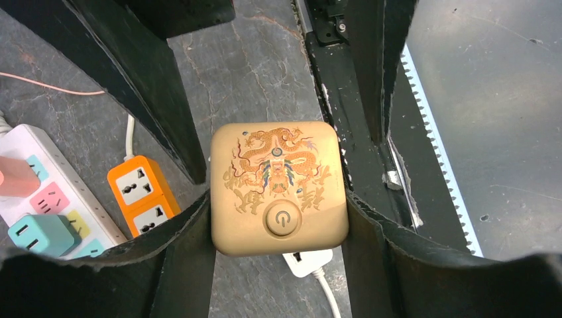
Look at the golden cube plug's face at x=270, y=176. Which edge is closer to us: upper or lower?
the lower edge
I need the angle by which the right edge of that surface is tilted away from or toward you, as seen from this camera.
2 degrees away from me
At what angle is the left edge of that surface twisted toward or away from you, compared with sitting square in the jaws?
5 degrees toward me
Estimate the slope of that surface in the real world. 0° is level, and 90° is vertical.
7 degrees
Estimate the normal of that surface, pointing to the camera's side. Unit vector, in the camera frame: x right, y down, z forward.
x=0.07, y=-0.28, z=-0.96
